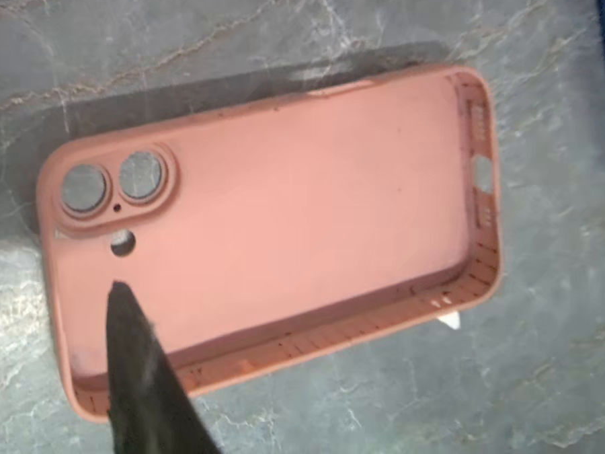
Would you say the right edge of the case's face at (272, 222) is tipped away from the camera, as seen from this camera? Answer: yes
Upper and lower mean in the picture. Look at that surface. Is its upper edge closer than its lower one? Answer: yes
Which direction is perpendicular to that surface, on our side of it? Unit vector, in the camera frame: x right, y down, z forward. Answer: x=0.61, y=0.32, z=-0.72
